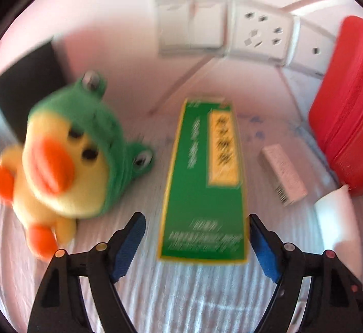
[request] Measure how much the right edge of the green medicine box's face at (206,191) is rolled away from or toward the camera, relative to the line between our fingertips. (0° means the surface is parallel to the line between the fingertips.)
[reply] toward by 4°
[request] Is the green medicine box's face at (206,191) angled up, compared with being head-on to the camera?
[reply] yes
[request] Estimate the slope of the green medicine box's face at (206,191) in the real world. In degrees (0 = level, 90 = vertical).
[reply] 2°
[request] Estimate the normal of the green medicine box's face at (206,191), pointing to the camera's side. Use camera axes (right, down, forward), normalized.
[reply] [-0.12, -0.57, -0.81]
